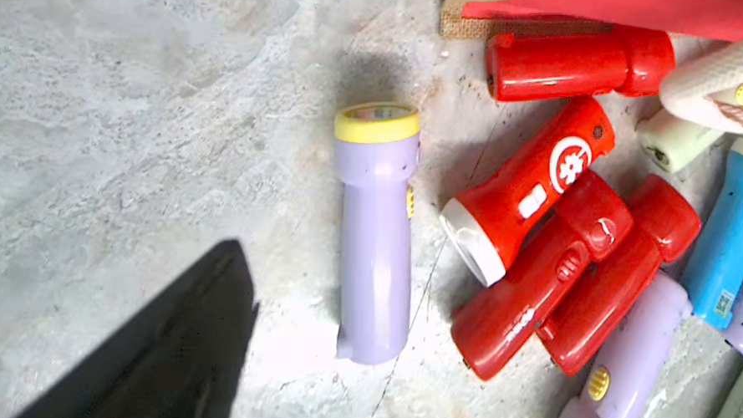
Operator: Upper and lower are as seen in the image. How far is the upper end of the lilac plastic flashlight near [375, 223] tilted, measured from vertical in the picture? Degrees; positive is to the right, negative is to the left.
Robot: 1
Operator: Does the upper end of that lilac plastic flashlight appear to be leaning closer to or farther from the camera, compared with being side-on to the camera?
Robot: closer
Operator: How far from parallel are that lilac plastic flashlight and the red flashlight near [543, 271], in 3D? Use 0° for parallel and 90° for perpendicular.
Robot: 52°
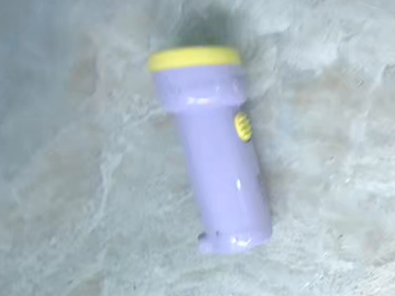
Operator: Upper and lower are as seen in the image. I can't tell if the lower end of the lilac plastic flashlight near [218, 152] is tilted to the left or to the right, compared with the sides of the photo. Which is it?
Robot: right
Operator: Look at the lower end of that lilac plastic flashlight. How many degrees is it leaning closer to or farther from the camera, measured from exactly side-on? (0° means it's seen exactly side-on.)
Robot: 4° farther
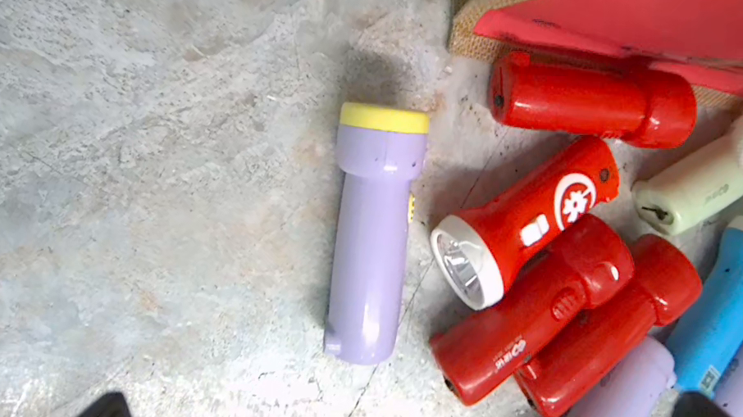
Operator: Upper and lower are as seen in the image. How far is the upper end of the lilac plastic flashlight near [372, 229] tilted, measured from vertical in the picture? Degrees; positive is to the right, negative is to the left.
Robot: 7
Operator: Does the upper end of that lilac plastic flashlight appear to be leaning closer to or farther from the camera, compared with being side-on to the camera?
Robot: closer
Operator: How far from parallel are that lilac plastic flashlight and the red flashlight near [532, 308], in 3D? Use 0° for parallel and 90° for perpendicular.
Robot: 53°
